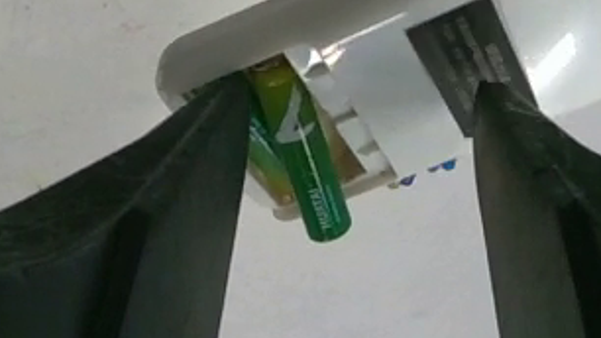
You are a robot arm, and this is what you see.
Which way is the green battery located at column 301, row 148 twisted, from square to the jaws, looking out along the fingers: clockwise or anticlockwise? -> anticlockwise
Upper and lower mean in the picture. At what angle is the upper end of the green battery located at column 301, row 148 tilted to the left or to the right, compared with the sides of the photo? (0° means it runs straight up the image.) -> 20° to the left
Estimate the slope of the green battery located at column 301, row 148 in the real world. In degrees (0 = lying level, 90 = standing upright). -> 24°
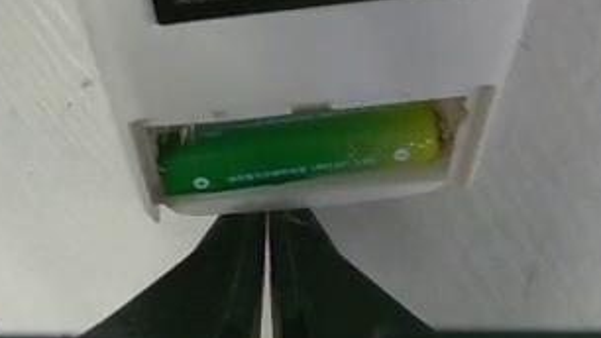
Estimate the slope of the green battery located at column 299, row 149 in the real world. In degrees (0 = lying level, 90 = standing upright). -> 24°
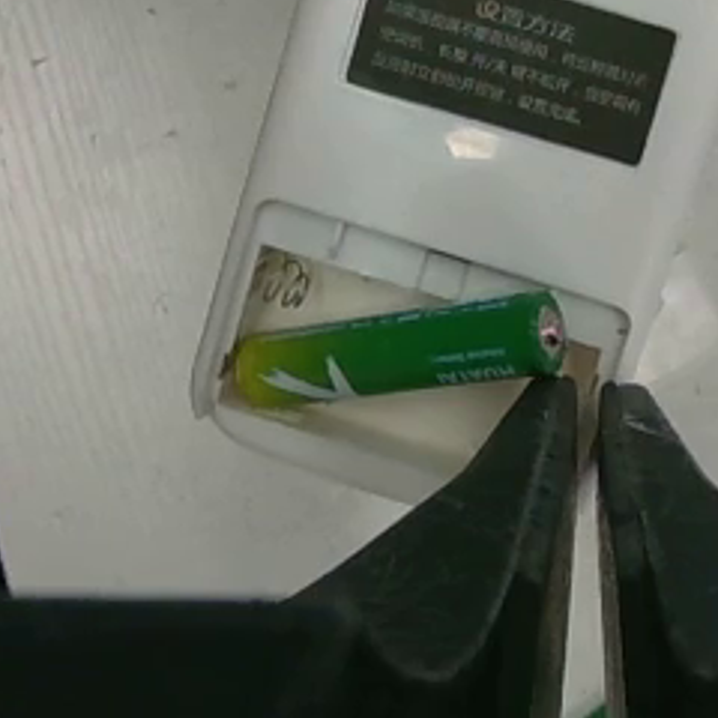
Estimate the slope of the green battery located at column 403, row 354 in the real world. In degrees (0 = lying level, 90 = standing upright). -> 23°
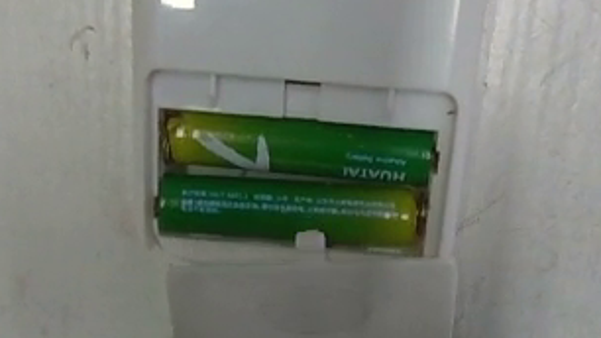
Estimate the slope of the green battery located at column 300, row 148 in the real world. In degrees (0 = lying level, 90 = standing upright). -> 0°
